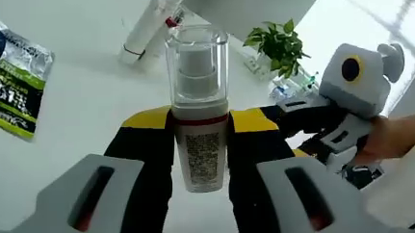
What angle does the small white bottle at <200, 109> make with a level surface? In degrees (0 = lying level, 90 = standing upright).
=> 48°
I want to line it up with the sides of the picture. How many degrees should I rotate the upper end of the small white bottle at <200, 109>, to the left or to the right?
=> Turn it 2° right
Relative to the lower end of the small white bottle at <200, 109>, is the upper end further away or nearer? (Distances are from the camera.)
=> Nearer
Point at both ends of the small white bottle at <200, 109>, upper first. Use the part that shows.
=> <197, 25> and <204, 191>
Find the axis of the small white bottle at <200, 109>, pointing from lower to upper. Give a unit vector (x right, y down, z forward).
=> x=-0.03, y=-0.86, z=-0.51
